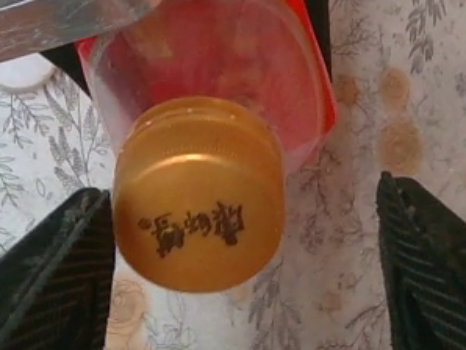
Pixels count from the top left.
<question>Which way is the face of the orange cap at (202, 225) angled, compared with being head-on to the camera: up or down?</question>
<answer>Down.</answer>
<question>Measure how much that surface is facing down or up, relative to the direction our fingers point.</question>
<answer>11 degrees up.</answer>
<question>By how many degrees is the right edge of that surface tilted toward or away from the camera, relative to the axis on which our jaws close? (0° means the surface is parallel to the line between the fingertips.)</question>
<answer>4 degrees away from the camera.</answer>
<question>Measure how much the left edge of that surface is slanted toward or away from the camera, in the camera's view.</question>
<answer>1 degree toward the camera.</answer>
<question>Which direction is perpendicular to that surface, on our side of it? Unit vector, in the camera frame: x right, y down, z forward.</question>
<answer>x=0.06, y=0.52, z=-0.85</answer>
